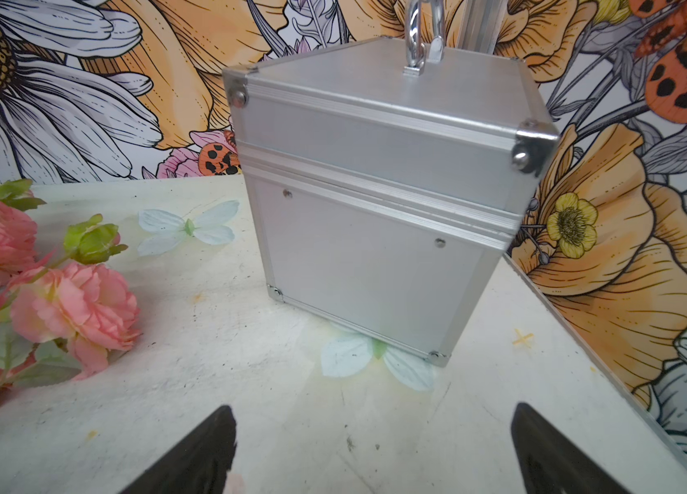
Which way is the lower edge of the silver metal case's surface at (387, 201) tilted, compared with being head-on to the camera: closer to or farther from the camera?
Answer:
farther
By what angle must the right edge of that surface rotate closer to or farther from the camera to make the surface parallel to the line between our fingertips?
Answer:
turn it farther from the camera by 20°
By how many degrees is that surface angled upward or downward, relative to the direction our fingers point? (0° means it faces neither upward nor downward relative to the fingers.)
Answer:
down by 13°
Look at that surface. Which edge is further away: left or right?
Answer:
left
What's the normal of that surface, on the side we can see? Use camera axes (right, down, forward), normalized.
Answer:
x=-0.42, y=0.56, z=-0.71
